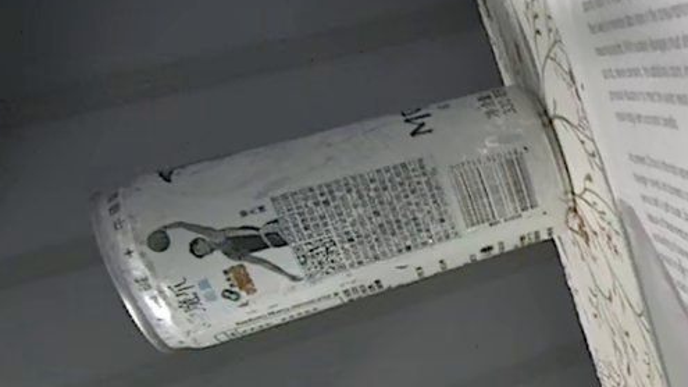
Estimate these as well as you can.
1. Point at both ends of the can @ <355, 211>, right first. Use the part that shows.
<555, 148> and <116, 286>
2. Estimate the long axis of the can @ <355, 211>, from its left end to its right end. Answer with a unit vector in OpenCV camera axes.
x=0.94, y=-0.35, z=-0.01
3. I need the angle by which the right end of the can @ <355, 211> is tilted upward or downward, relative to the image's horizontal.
17° up
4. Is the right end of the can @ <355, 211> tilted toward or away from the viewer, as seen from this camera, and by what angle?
0°
